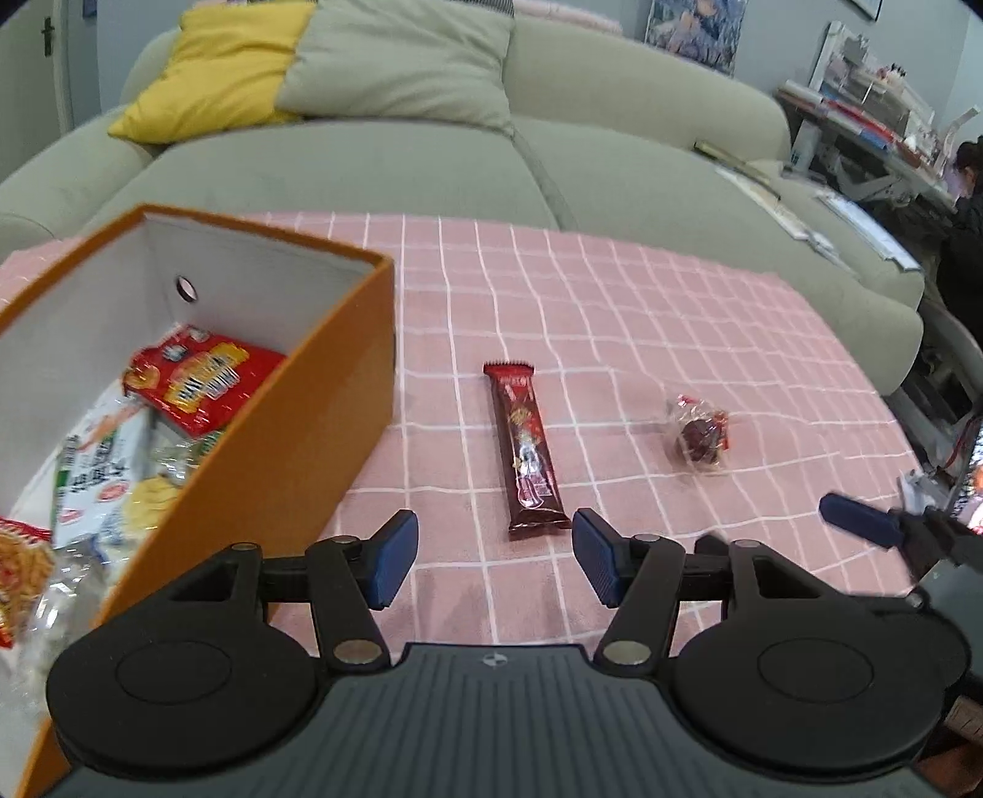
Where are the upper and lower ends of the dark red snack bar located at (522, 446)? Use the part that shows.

(506, 359) and (538, 534)

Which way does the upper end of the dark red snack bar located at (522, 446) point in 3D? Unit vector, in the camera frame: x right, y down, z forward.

(-0.11, -0.76, 0.64)

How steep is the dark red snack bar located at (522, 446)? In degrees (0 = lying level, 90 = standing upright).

0°

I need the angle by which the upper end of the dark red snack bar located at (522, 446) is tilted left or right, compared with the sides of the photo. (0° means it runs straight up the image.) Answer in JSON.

{"direction": "left", "degrees": 10}

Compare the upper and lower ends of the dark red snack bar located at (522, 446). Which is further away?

the upper end

